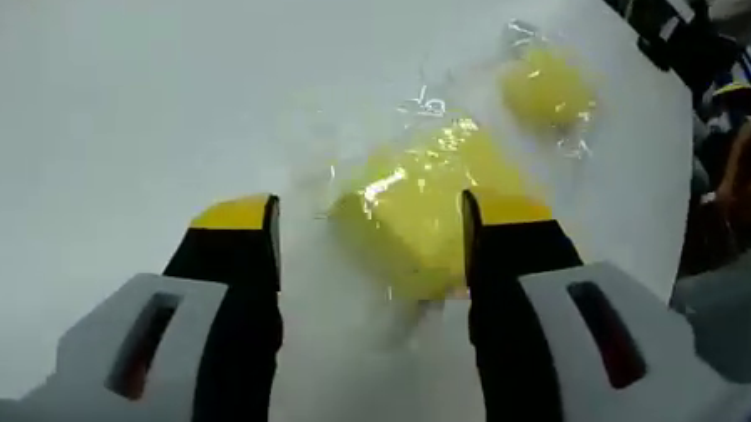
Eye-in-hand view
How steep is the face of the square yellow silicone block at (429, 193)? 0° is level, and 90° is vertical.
2°
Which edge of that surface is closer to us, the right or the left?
left
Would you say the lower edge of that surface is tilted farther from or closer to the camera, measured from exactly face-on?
closer
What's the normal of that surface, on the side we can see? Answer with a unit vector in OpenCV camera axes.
x=0.35, y=-0.31, z=-0.88
